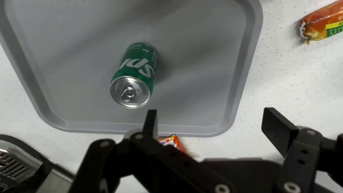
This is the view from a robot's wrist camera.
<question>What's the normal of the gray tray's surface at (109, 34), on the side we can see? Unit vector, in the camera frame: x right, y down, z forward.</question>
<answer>[-0.03, 0.61, -0.79]</answer>
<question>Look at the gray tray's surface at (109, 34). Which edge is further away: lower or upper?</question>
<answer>The lower edge</answer>
